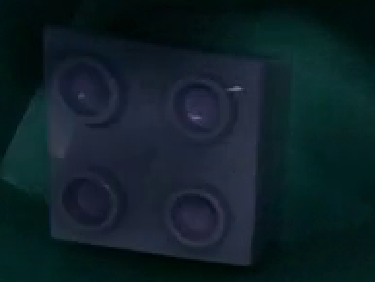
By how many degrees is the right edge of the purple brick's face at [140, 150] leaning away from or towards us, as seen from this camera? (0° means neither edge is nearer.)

19° towards

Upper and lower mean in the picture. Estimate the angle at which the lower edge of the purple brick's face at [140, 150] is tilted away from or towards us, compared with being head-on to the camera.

3° away

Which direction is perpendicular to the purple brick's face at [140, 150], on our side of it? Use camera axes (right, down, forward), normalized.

x=-0.28, y=0.04, z=-0.96

